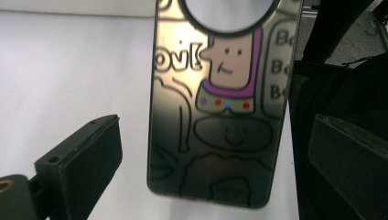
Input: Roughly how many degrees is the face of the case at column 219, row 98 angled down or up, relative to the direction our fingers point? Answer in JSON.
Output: {"direction": "up", "degrees": 6}
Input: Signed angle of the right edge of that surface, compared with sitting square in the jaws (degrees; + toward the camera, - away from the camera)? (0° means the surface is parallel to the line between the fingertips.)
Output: 6
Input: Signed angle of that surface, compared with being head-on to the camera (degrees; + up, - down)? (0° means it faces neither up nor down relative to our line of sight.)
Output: -8
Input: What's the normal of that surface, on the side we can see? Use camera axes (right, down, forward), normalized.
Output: (-0.10, 0.19, -0.98)
